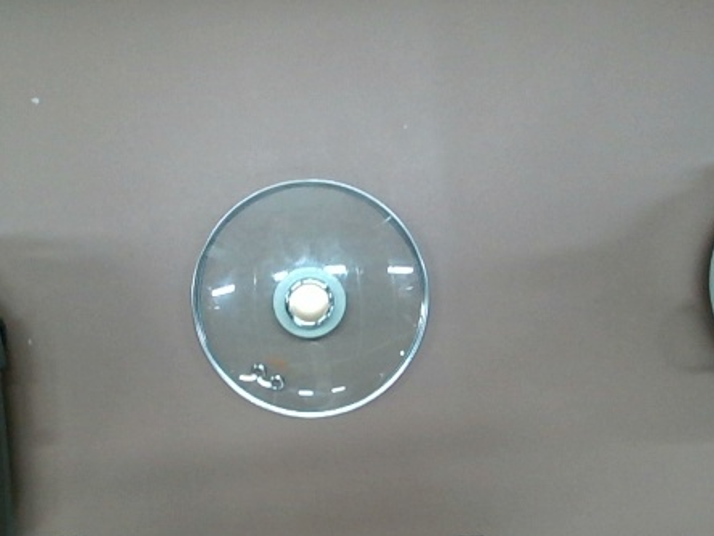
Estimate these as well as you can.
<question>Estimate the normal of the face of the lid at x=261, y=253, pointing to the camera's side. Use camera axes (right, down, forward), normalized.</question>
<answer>x=0.07, y=-0.04, z=-1.00</answer>
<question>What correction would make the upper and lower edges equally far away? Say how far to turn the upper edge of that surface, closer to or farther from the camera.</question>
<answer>turn it closer to the camera by 3°</answer>
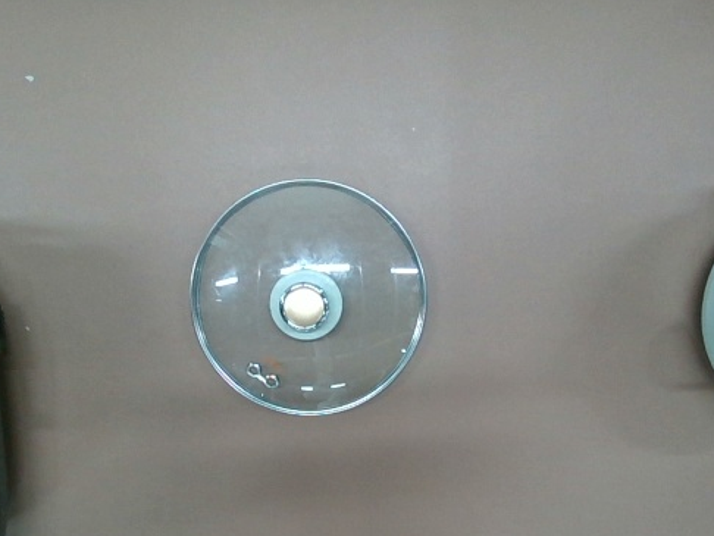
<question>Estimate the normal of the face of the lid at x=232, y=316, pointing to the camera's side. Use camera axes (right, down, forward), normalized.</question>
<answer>x=0.02, y=0.01, z=-1.00</answer>
